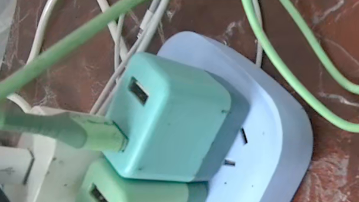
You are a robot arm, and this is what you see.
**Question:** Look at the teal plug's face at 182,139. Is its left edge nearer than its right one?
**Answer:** Yes.

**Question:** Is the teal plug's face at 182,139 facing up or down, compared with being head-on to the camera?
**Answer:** Down.

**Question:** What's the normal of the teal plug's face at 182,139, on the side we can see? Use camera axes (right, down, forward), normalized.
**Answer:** [0.45, 0.52, -0.72]

